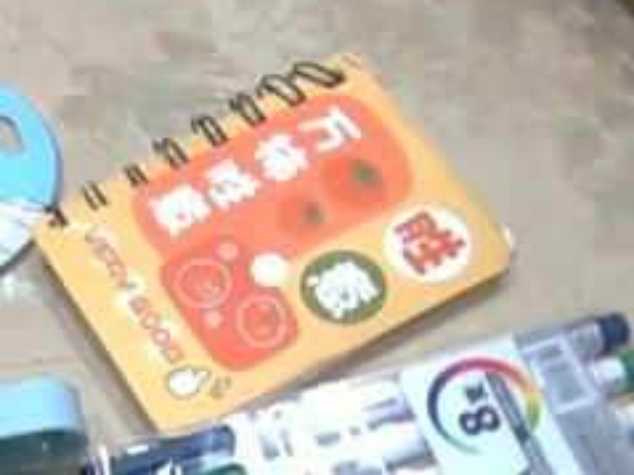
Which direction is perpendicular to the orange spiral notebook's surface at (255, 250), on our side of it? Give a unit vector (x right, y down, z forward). x=0.14, y=-0.54, z=-0.83
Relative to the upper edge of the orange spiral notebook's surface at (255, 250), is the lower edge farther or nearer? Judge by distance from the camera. nearer
